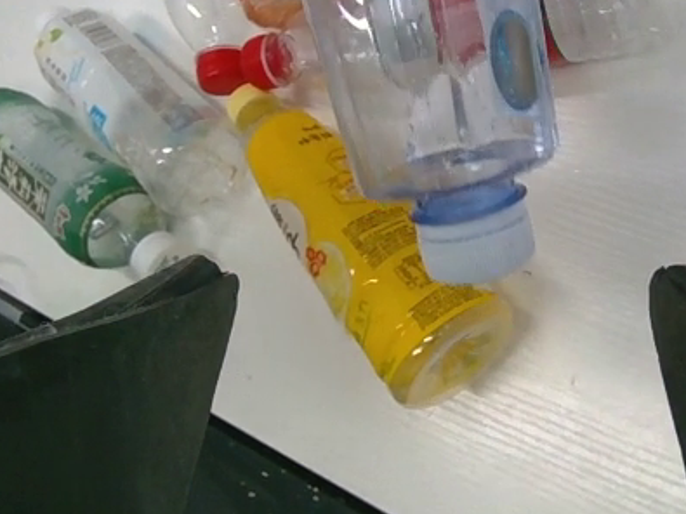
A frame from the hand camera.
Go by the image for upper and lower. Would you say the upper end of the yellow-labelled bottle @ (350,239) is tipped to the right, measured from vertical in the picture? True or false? false
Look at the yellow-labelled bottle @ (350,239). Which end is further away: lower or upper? the upper end
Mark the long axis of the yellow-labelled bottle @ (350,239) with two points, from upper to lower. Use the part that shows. (239,89) and (462,387)
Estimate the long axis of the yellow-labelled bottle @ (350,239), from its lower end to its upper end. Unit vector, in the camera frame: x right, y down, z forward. [-0.47, -0.66, 0.59]
